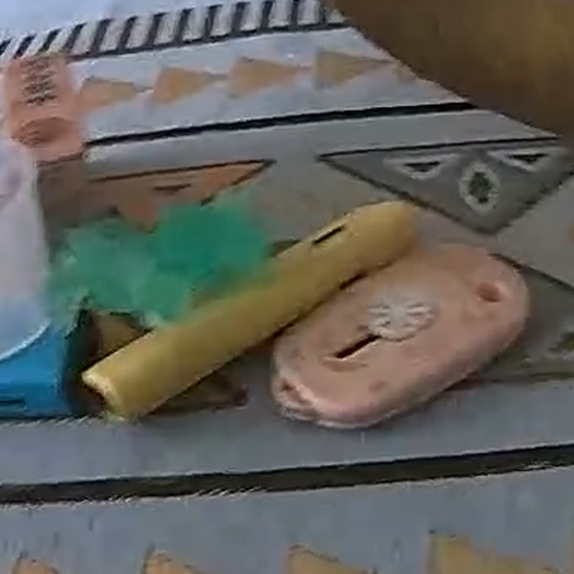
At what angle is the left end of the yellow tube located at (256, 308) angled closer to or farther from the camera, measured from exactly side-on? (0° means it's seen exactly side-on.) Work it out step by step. Ends: left (99, 408); right (414, 209)
Axis, right to left (right, down, forward): x=-0.78, y=0.49, z=-0.40
Result: 22 degrees closer
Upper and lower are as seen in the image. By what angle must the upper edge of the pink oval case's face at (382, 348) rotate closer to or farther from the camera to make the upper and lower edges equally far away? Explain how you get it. Normal (right, down, forward): x=-0.17, y=-0.72, z=-0.67
Result: Turn it 43 degrees closer to the camera
